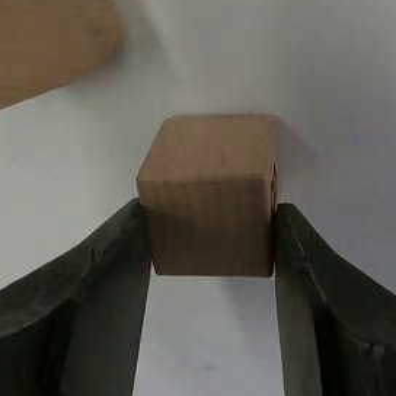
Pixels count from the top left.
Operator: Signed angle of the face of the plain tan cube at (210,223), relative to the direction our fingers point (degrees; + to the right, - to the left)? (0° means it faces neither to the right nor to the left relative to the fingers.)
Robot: -3
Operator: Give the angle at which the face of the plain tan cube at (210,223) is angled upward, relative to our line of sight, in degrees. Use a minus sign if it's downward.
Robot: -39
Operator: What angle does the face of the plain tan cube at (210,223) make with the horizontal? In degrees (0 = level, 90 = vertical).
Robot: 5 degrees
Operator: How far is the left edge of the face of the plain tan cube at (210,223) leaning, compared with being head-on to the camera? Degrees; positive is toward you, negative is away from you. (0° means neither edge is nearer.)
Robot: -7
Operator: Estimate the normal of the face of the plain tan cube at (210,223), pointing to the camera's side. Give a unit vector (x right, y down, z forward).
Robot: (-0.12, 0.60, -0.79)
